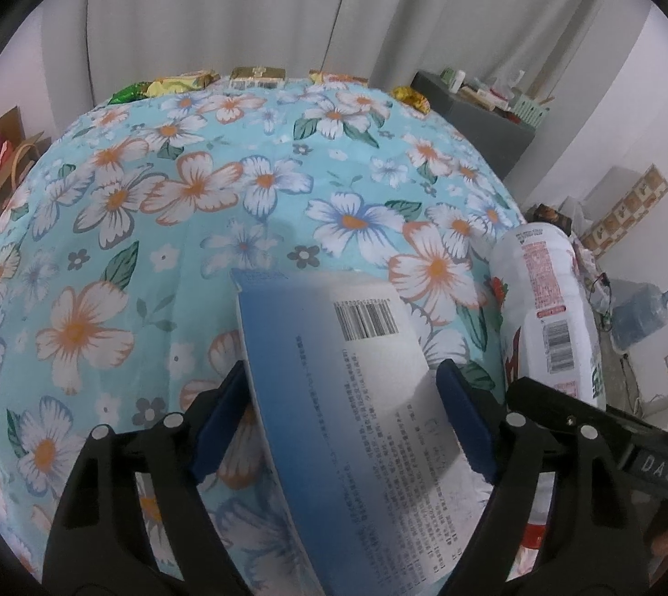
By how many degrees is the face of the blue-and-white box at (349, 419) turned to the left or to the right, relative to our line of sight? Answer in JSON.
{"direction": "right", "degrees": 21}
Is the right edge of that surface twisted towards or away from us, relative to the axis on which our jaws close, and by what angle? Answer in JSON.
{"direction": "away", "degrees": 20}
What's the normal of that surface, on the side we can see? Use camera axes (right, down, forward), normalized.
(0.31, -0.47, -0.83)
